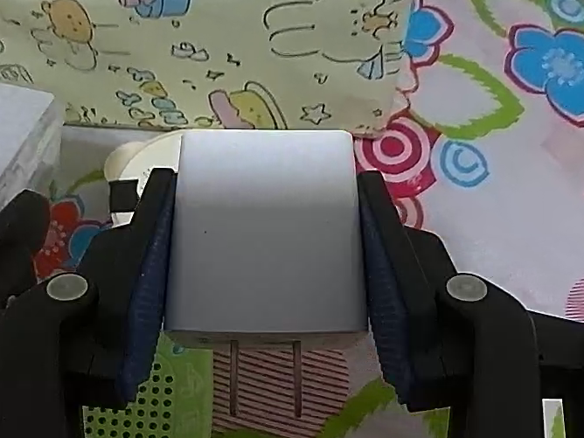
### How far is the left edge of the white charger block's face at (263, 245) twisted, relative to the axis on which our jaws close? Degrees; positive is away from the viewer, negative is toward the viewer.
1

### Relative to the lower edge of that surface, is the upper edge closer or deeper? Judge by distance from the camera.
deeper

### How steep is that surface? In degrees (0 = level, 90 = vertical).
8°

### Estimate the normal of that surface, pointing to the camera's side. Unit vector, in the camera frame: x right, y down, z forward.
[0.02, -0.36, -0.93]

